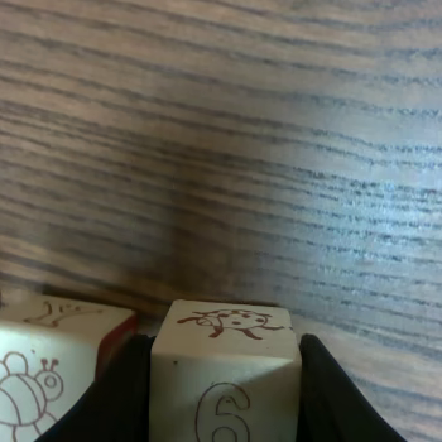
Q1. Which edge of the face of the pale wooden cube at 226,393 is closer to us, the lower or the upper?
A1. Upper

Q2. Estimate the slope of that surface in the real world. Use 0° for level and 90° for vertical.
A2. 6 degrees

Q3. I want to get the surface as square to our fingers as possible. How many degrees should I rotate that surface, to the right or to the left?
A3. Turn it right by 2 degrees

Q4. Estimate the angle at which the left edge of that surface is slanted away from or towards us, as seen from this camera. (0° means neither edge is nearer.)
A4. Away by 1 degree

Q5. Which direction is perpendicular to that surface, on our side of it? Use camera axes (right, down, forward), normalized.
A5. [-0.02, 0.09, -1.00]

